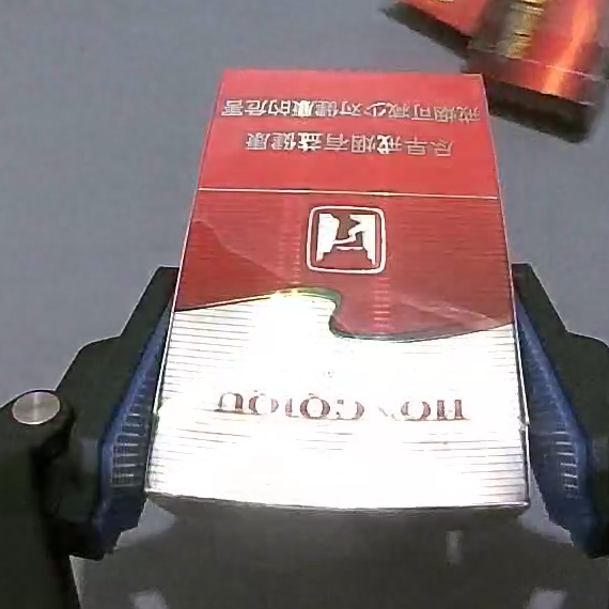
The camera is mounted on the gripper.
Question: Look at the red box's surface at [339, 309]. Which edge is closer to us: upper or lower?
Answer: Lower.

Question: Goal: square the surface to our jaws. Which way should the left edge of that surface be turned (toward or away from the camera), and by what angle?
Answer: Turn it 1° away from the camera.

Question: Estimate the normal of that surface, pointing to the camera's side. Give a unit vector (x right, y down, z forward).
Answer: (-0.02, -0.44, -0.90)

